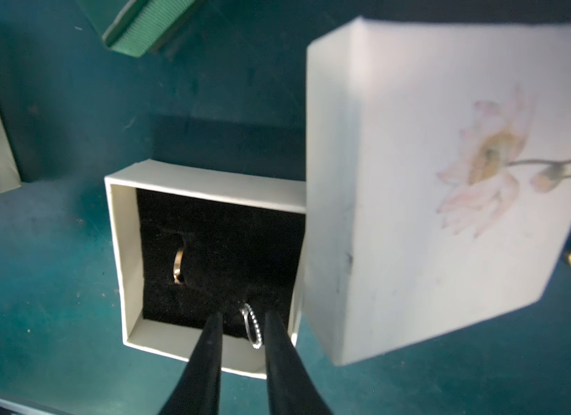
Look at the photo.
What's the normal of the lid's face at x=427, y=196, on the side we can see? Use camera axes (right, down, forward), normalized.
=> [0.39, 0.25, -0.89]
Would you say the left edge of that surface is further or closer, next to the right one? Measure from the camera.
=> closer
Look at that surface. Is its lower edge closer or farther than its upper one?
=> farther
